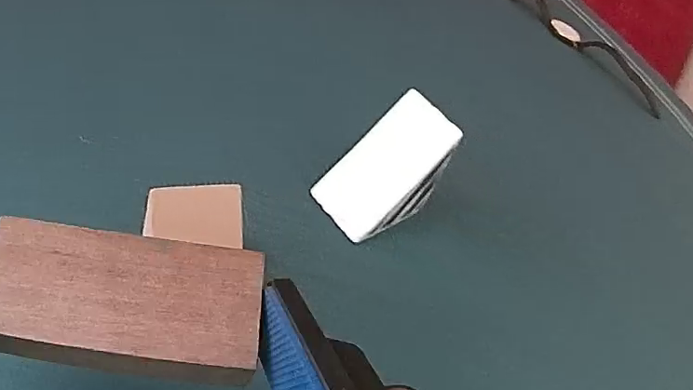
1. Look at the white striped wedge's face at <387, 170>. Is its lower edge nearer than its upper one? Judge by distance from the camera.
yes
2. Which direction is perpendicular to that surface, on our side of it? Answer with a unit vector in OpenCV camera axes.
x=-0.22, y=-0.25, z=-0.94
